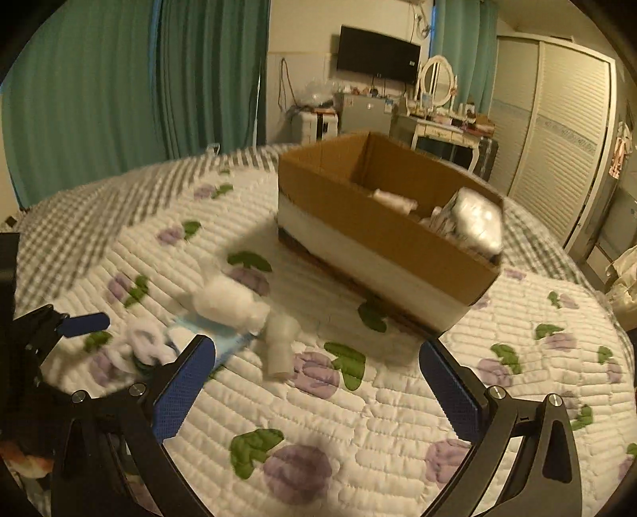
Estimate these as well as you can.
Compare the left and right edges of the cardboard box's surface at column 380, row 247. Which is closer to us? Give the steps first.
Normal (right, down, forward): (-0.60, 0.51, -0.62)
Result: Right.
